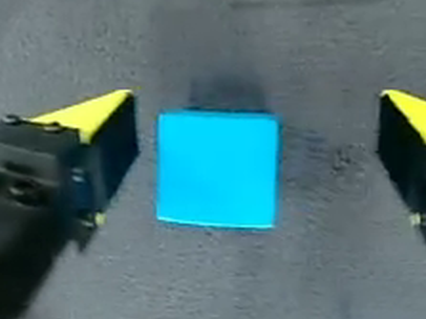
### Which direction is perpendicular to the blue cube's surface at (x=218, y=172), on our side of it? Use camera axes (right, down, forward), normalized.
[-0.09, 0.17, -0.98]

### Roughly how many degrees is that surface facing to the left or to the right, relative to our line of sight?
Left by 4°

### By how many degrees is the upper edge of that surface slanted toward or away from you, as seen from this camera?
Toward by 12°

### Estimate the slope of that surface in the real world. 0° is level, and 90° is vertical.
2°

